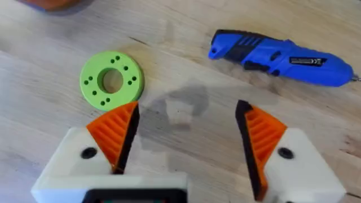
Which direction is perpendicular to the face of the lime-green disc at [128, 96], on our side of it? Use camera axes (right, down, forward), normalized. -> [0.00, 0.00, -1.00]
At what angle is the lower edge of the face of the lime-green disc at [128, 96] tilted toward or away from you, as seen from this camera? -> Toward me by 2°.
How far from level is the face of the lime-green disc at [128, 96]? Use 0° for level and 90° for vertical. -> 0°.
